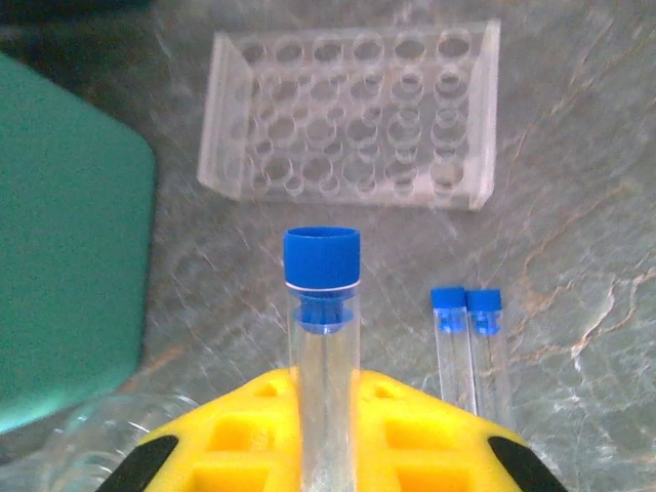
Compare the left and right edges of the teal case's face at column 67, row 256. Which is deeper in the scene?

Right.

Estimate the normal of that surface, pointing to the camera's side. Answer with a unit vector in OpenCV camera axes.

x=0.98, y=0.02, z=-0.18

